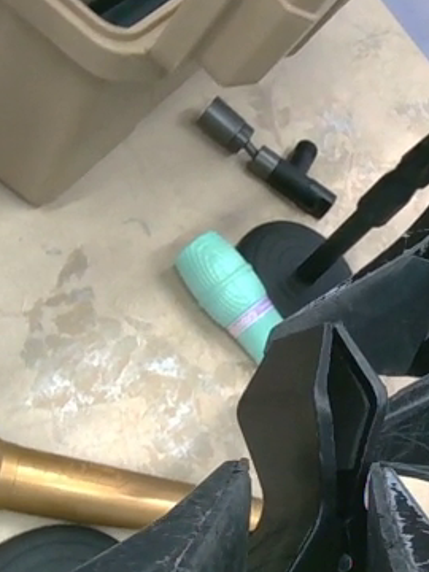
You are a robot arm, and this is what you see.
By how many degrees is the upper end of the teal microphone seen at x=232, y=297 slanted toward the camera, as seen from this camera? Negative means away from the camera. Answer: 2
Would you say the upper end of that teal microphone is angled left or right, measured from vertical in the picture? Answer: Left.
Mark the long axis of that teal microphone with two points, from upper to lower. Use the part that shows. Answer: x=190, y=243 and x=274, y=350
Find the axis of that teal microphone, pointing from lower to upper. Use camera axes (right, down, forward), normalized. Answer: x=-0.61, y=-0.79, z=0.00
